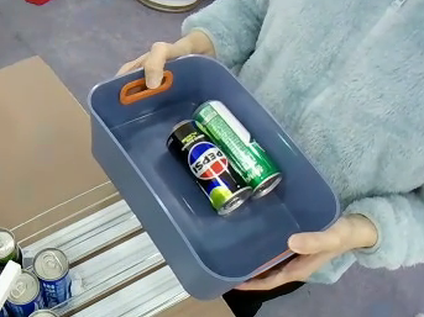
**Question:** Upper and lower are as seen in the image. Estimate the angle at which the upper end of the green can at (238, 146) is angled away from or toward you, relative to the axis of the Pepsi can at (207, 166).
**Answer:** toward by 3°

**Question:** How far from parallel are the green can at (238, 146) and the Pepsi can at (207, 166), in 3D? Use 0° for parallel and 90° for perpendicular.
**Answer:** 3°

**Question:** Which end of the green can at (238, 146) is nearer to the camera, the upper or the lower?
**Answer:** lower

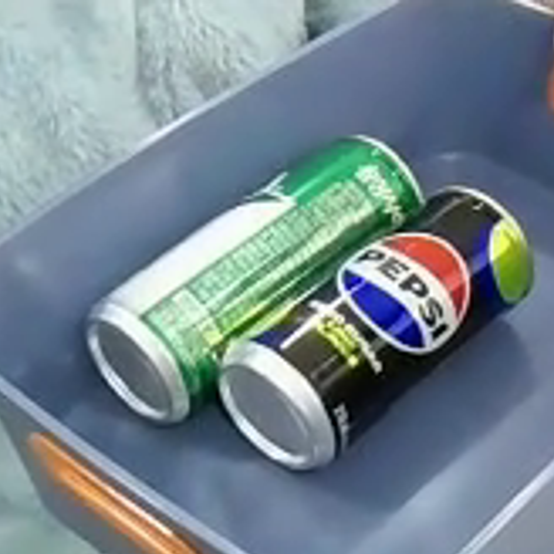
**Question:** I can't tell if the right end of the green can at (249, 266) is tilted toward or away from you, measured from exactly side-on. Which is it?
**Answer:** away

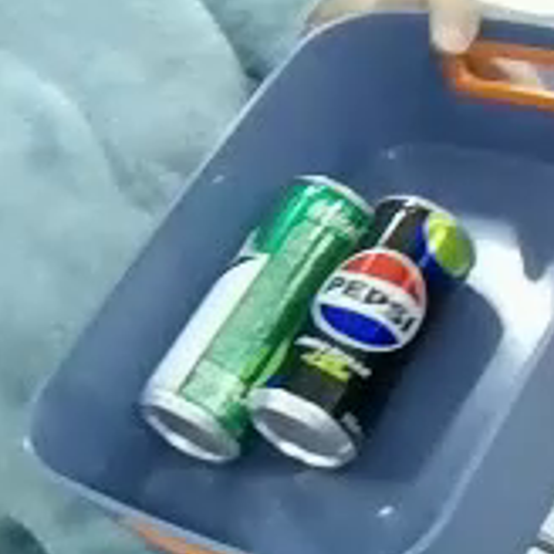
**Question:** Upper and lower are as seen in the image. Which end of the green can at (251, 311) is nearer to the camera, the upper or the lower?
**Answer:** lower

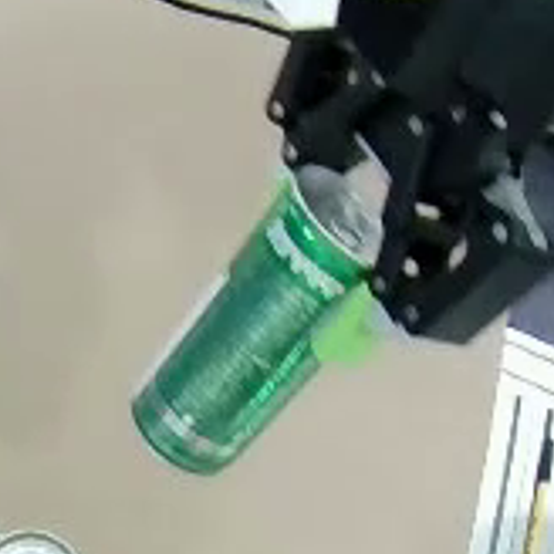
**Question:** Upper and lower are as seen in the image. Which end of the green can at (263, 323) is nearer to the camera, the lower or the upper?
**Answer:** upper

